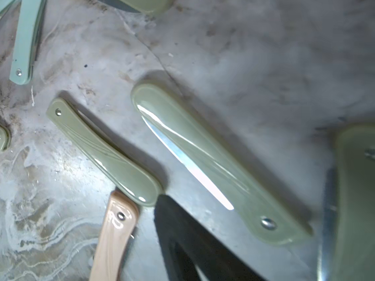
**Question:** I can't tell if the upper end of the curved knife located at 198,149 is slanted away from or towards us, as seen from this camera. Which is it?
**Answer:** towards us

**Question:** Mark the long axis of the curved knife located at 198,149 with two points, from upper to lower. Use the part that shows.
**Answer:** 136,84 and 293,247

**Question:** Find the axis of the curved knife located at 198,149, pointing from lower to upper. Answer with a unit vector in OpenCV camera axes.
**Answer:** [-0.66, -0.73, -0.17]

